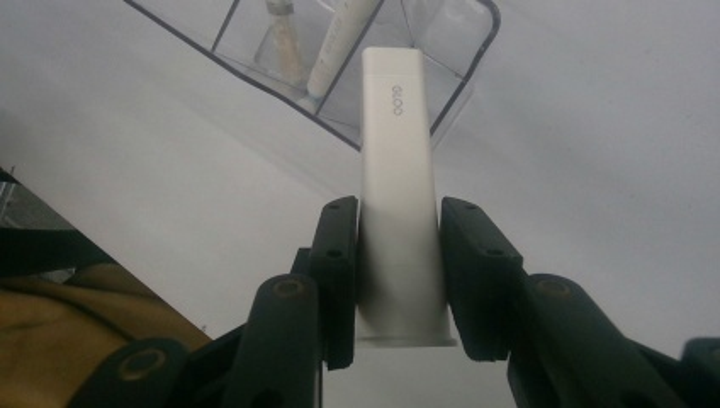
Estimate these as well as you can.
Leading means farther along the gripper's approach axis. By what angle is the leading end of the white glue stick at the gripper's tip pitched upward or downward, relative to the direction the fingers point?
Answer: upward by 56°
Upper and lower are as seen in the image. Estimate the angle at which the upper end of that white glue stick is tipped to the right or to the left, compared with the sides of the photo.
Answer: to the left by 2°
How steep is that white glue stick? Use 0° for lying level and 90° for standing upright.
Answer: 22°
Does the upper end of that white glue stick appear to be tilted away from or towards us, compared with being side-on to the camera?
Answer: away from us
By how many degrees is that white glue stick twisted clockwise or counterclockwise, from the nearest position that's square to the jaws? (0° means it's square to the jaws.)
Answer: 0°
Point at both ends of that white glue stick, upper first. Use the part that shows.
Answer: [392, 46] and [400, 345]
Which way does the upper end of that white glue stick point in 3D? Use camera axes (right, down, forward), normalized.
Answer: (0.00, -0.96, 0.27)
